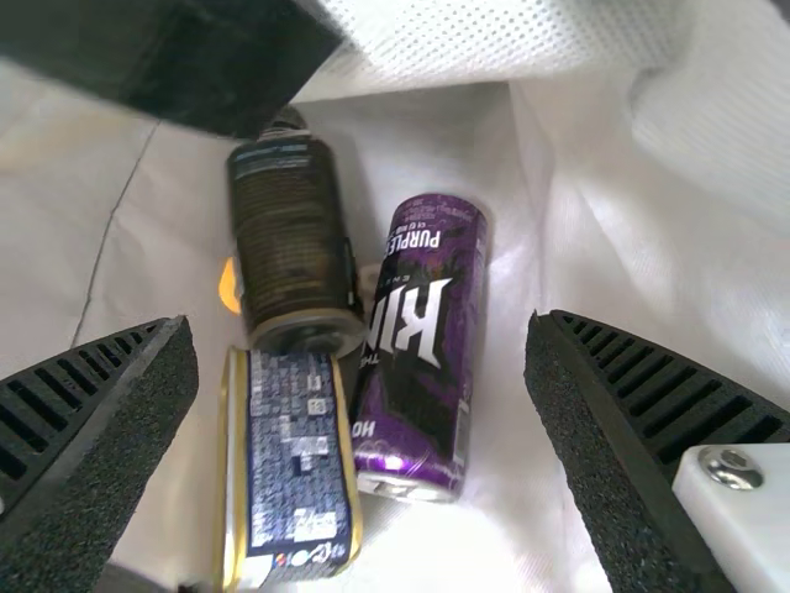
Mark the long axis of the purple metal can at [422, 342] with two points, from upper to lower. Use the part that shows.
[437, 194] and [405, 499]
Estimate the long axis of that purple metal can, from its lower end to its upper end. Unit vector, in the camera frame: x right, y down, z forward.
[0.12, -0.88, 0.46]
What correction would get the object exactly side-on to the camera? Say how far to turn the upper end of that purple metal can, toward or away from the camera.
turn it toward the camera by 24°
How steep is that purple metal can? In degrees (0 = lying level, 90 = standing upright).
1°
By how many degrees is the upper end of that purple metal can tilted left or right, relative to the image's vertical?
right by 6°
